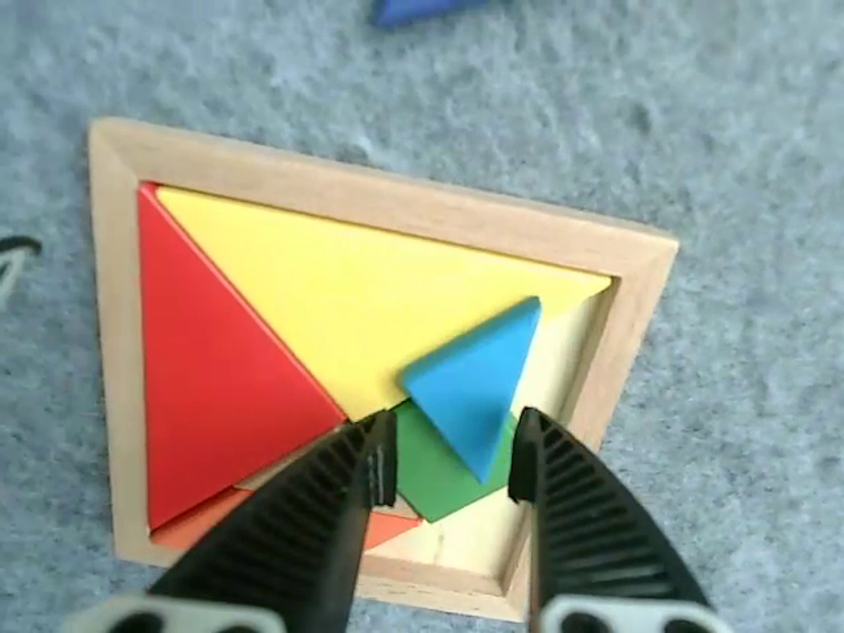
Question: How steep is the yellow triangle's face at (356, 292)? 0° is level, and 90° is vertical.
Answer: 1°

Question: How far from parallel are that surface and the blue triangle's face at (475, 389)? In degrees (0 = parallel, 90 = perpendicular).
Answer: 6°

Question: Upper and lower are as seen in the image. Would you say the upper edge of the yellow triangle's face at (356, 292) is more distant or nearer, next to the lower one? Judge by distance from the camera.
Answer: Nearer

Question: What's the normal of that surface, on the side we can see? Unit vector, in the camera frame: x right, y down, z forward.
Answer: x=-0.04, y=0.43, z=-0.90

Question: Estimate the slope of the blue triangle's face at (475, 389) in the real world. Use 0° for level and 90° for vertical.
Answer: 7°

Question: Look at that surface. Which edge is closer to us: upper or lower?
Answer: Upper

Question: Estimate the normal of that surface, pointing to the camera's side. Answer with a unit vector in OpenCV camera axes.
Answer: x=0.06, y=0.45, z=-0.89

